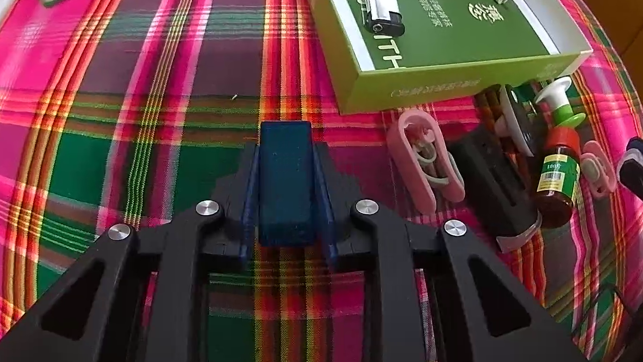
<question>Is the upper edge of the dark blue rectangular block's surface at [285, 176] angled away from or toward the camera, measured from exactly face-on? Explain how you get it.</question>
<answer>Normal (right, down, forward): x=0.08, y=-0.25, z=-0.96
Result: away from the camera</answer>
